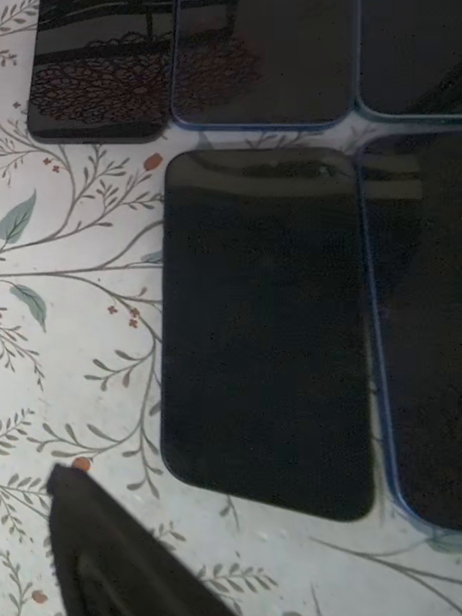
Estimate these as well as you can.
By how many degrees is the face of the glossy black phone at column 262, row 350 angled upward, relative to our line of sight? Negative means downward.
3

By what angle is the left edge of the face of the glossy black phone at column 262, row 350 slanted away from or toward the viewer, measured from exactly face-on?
toward the viewer by 11°

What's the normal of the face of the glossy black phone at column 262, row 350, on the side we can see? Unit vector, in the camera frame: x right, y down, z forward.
(0.15, -0.11, -0.98)

